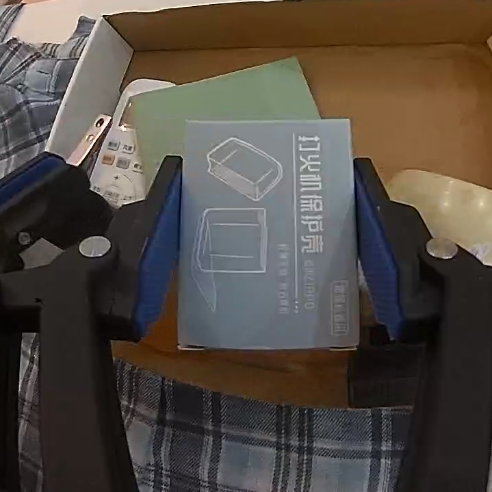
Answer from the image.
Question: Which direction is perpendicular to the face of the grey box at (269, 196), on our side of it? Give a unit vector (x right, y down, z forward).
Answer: x=-0.05, y=0.06, z=-1.00

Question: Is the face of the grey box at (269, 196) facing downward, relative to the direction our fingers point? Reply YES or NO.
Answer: NO

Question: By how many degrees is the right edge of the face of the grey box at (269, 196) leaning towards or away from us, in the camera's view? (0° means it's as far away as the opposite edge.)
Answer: 0°.

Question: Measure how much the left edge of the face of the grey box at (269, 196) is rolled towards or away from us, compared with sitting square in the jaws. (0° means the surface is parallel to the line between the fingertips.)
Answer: Away from us by 1°.

